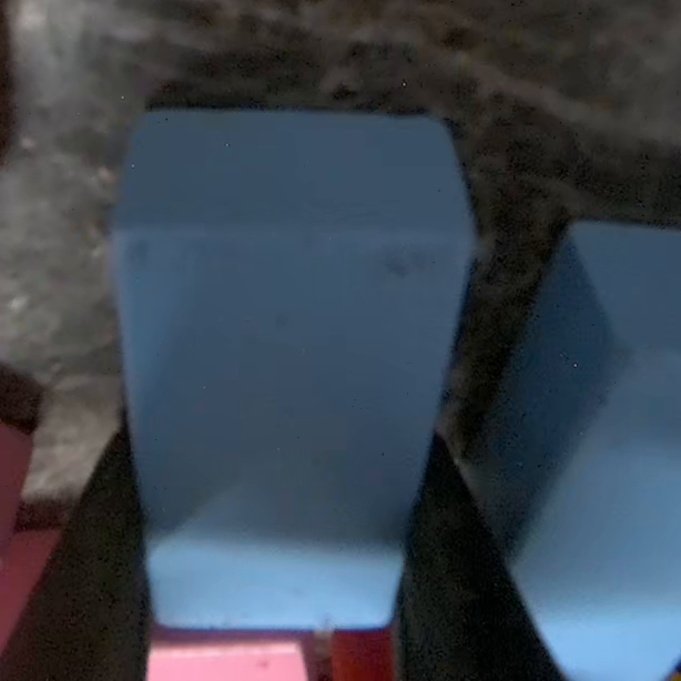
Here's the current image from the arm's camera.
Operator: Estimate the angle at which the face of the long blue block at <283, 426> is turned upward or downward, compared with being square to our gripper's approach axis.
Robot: 5° down.
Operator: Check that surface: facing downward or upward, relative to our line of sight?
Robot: Down.
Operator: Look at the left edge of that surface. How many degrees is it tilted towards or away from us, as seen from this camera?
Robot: 2° towards.
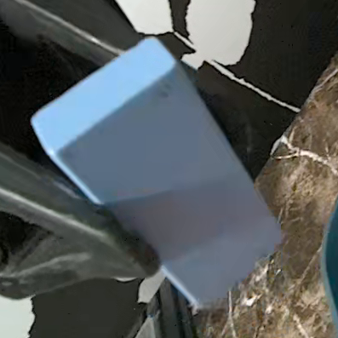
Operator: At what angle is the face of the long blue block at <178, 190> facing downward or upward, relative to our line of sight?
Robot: 32° down.
